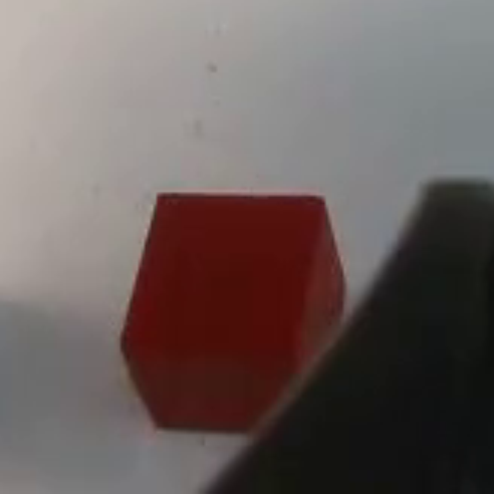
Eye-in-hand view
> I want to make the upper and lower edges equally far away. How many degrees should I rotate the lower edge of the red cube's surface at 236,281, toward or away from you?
Turn it 30 deg away from me.
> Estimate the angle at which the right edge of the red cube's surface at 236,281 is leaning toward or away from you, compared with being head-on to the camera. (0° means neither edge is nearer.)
12 deg toward.
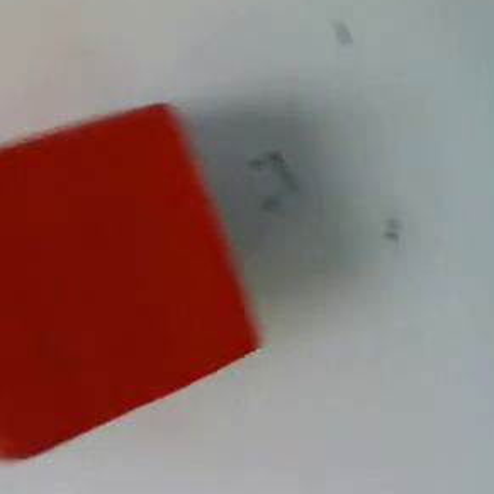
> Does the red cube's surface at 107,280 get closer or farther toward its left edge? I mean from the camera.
Closer.
